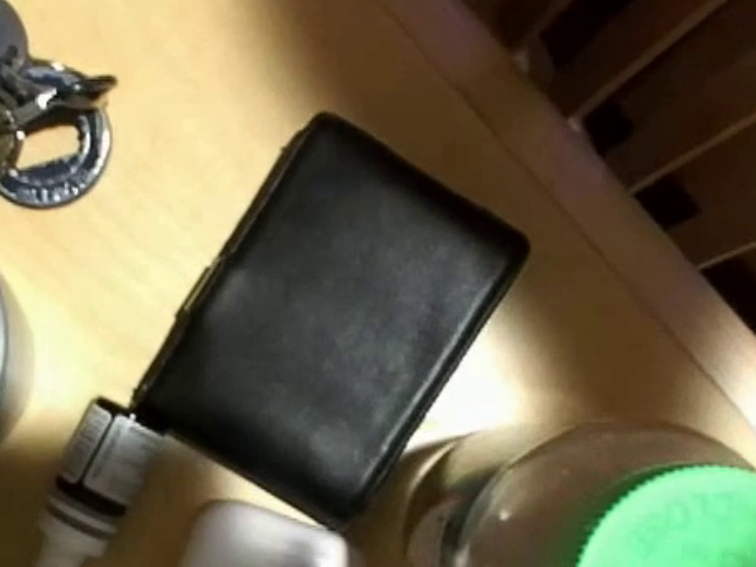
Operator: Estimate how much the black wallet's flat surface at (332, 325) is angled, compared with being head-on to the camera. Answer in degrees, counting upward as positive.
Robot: 4
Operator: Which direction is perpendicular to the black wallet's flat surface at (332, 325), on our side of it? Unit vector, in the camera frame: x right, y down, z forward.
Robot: [0.06, -0.10, -0.99]
